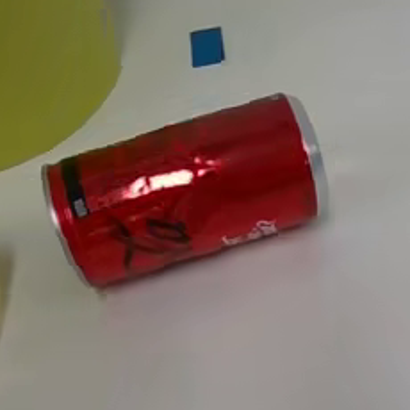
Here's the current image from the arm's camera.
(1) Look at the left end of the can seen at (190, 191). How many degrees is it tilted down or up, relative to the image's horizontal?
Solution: down by 20°
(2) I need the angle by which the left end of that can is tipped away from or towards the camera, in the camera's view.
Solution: away from the camera by 1°
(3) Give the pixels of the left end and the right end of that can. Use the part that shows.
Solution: (59, 237) and (318, 145)
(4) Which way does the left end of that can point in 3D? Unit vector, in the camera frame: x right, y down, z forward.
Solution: (-0.94, 0.34, 0.00)
